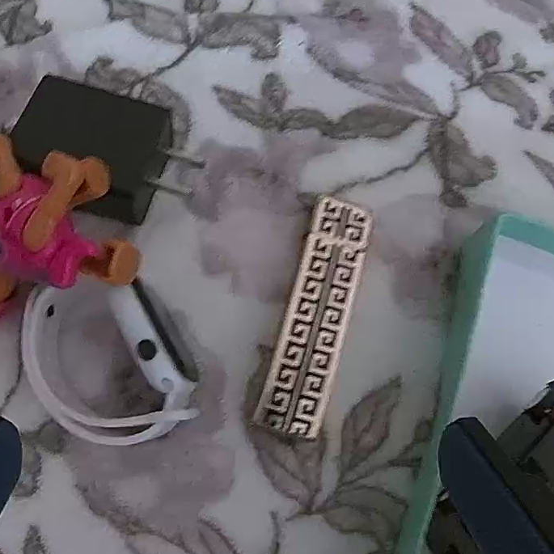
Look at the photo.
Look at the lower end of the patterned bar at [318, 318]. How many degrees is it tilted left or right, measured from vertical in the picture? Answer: left by 15 degrees
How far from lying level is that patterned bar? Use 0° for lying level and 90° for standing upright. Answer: 0 degrees
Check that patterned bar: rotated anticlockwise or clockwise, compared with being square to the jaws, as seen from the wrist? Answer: clockwise
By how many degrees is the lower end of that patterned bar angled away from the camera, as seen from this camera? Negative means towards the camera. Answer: -16
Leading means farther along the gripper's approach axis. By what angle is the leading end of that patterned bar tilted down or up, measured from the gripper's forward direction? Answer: up by 57 degrees
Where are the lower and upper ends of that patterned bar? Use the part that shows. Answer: [285, 435] and [348, 201]
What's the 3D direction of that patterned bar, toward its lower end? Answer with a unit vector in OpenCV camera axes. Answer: [-0.27, 0.91, -0.32]
